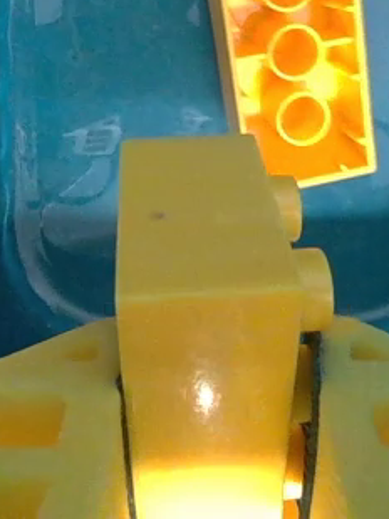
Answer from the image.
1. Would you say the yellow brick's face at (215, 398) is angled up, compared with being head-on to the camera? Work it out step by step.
Normal (right, down, forward): x=0.09, y=0.62, z=-0.78
Result: No
